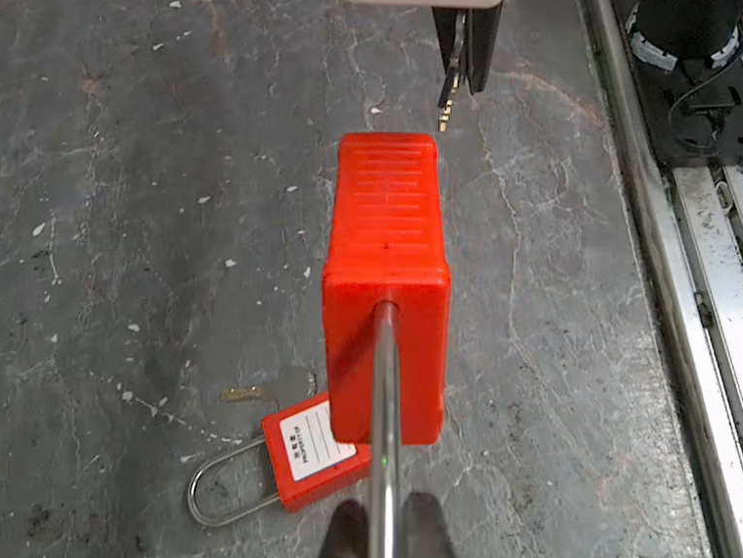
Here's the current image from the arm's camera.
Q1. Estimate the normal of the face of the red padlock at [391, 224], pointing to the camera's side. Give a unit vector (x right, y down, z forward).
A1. (-0.01, -0.76, -0.65)

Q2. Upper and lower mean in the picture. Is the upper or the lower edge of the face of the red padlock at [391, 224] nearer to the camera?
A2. Lower

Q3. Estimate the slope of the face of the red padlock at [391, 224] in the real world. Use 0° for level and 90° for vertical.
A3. 21°

